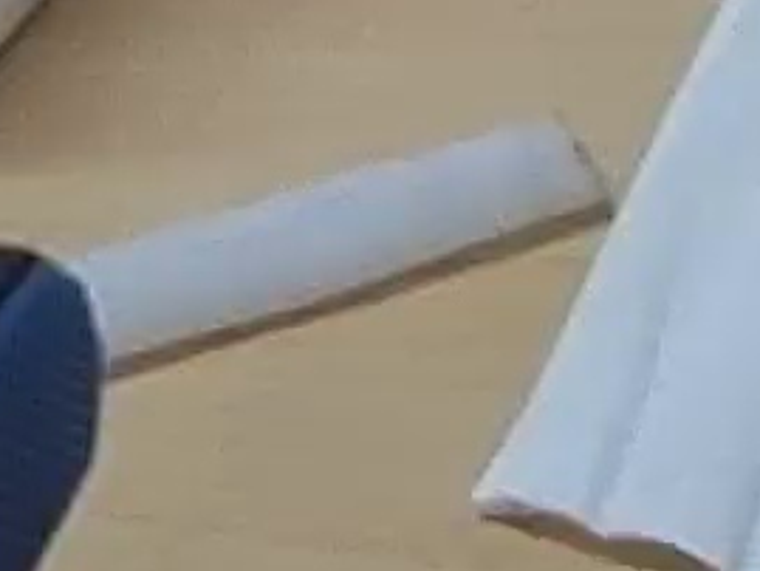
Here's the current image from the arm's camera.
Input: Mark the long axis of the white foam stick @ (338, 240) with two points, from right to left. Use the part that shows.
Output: (600, 151) and (76, 324)
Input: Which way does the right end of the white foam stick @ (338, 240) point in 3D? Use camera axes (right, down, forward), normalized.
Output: x=0.94, y=-0.33, z=-0.01
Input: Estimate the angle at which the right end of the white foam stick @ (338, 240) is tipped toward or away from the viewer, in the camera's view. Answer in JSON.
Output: {"direction": "toward", "degrees": 1}
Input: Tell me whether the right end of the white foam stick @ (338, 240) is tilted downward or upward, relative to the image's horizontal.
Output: Up
